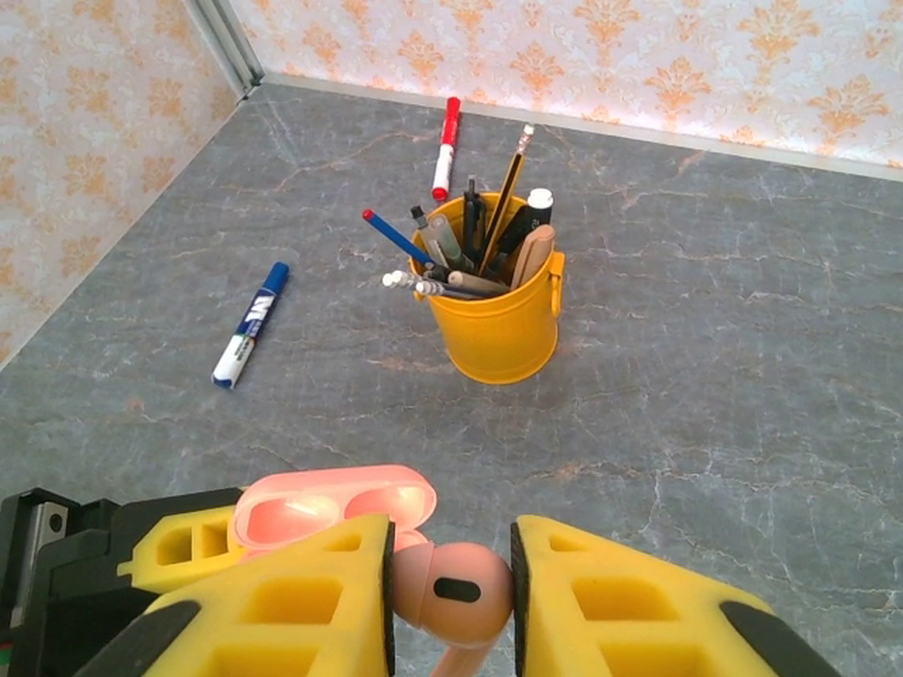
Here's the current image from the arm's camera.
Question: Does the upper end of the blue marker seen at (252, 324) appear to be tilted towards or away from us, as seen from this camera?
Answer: away

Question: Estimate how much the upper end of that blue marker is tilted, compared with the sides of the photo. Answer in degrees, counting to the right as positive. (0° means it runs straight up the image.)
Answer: 28

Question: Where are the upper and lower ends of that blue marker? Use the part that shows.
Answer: (284, 263) and (219, 386)

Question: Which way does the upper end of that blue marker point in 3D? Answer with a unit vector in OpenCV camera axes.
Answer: x=0.27, y=-0.84, z=0.47

